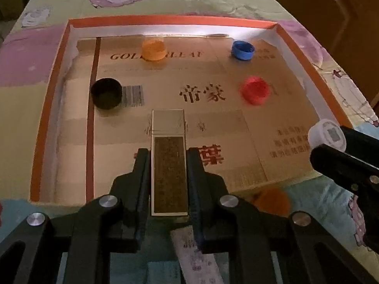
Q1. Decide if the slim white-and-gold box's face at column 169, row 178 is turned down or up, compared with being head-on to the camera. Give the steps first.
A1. Normal (right, down, forward): [0.12, -0.36, -0.93]
Result: up

